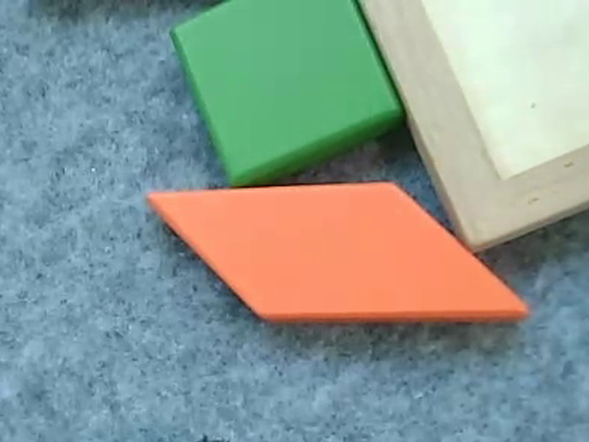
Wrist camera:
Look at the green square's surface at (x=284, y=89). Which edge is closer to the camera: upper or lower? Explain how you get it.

Normal (right, down, forward): [-0.17, -0.21, -0.96]
Result: lower

